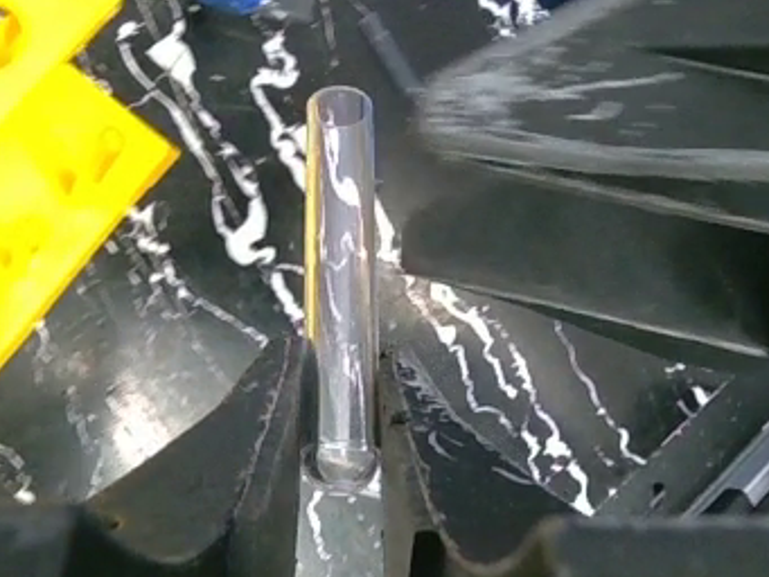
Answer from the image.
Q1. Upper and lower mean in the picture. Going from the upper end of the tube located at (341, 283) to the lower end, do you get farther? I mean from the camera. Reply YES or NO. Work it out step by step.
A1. Ends: lower (346, 483); upper (336, 86)
Axis, upper to lower (right, down, forward): x=0.04, y=0.87, z=-0.49
Result: NO

